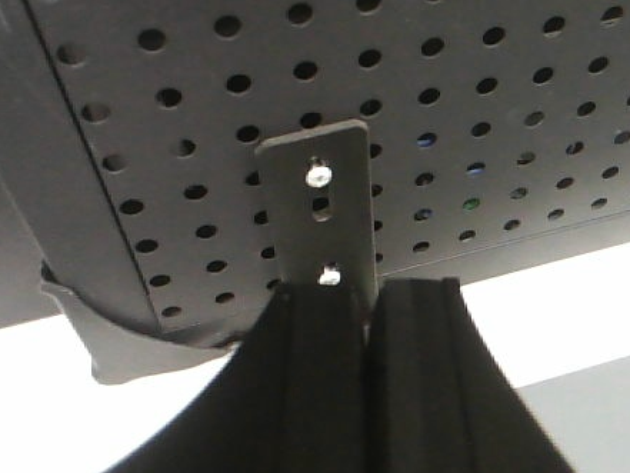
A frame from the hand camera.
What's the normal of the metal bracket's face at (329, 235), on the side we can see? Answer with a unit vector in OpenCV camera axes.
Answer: x=0.22, y=0.75, z=-0.63
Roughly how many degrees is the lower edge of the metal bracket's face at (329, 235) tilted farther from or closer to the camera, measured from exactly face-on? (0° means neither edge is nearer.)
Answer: Farther from the camera by 50°
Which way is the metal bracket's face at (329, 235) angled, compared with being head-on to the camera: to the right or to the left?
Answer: To the right
